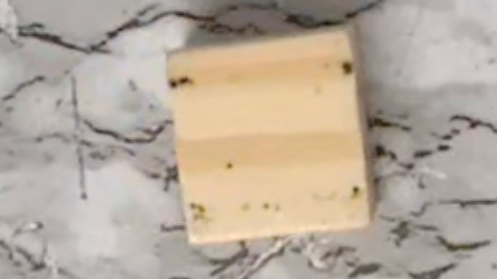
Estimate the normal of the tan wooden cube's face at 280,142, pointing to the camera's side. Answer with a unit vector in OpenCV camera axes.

x=-0.17, y=0.14, z=-0.98

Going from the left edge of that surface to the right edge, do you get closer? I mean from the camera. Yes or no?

yes

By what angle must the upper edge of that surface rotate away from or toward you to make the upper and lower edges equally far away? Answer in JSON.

{"turn": "away", "degrees": 8}

